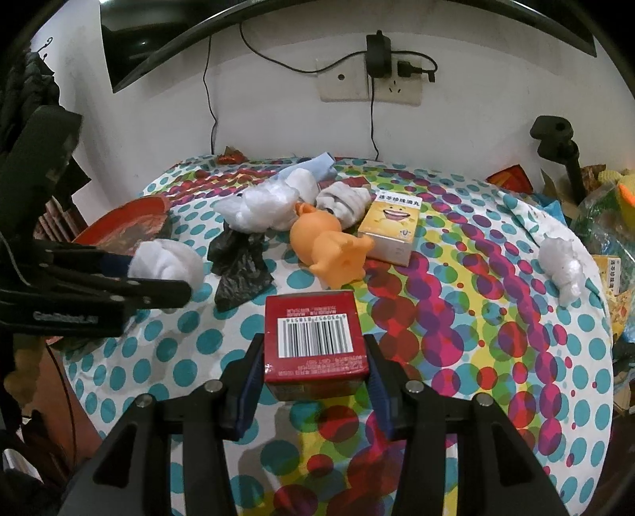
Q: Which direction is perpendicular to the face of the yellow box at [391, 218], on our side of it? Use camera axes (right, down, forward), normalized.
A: [-0.11, -0.73, -0.68]
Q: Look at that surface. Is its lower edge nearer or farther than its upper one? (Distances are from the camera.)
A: Nearer.
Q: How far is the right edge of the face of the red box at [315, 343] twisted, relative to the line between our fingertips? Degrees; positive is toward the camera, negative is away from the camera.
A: 0
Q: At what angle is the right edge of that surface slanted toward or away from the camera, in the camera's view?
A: Away by 1°.
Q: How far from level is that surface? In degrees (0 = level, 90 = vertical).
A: 8°.
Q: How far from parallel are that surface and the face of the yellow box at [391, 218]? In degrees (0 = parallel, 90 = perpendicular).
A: 8°.
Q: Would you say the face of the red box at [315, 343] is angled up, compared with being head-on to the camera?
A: Yes.
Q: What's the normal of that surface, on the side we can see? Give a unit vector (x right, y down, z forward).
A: [0.01, -0.69, -0.72]
